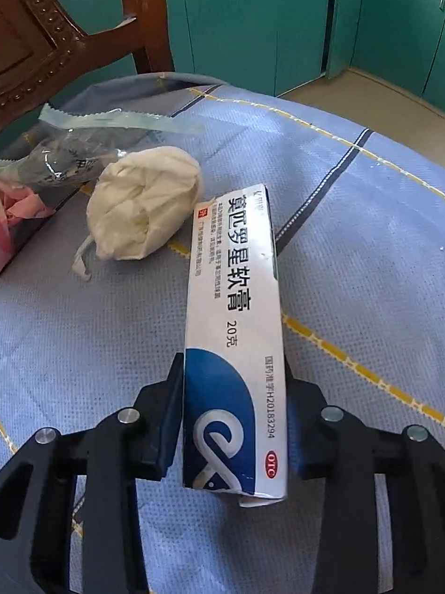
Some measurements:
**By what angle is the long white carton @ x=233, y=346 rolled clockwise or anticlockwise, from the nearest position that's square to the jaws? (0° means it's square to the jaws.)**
Anticlockwise by 1°

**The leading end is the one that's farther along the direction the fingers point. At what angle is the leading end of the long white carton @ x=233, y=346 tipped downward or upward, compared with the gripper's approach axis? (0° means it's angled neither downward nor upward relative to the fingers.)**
Up by 48°

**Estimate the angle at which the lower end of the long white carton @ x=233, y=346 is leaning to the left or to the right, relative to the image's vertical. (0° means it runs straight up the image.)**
Right by 1°

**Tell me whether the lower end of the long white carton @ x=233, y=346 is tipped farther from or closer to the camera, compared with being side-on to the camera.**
Closer

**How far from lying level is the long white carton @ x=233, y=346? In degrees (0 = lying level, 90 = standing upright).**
0°

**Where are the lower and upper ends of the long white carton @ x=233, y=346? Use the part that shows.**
x=235, y=506 and x=231, y=185

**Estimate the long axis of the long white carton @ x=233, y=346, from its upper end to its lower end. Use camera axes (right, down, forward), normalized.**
[0.00, 0.90, -0.43]

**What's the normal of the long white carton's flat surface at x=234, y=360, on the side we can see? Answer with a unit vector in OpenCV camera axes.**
[-0.43, -0.39, -0.81]

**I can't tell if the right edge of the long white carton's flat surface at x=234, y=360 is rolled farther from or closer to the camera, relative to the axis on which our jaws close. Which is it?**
Closer

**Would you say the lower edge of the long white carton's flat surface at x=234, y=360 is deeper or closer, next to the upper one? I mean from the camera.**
Closer

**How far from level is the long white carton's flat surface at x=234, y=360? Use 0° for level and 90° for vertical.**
20°

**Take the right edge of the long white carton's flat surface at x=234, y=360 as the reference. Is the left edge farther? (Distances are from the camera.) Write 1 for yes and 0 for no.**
1

